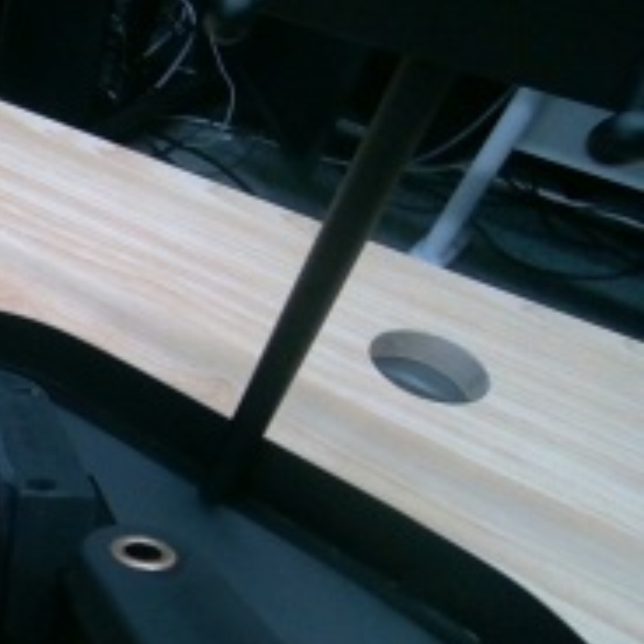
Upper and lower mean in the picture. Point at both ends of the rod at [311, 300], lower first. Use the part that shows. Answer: [211, 500] and [430, 61]
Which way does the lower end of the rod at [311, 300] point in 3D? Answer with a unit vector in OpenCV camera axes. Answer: x=-0.33, y=0.73, z=0.60
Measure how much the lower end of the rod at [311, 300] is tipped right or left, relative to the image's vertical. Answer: left by 26°
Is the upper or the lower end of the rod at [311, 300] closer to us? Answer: upper
